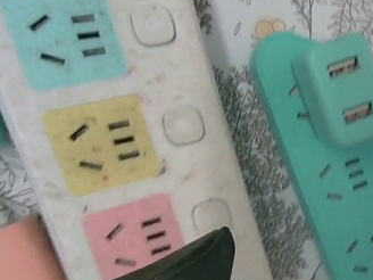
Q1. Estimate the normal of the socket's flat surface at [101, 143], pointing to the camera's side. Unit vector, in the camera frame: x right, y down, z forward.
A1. [0.09, 0.00, -1.00]

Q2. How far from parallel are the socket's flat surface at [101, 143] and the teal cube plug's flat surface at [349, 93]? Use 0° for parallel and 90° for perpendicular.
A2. 10 degrees

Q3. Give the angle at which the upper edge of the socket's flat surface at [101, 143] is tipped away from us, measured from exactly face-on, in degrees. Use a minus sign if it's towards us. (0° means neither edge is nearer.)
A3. -1

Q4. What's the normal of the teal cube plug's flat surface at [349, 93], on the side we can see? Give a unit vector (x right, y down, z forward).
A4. [-0.06, 0.08, -1.00]

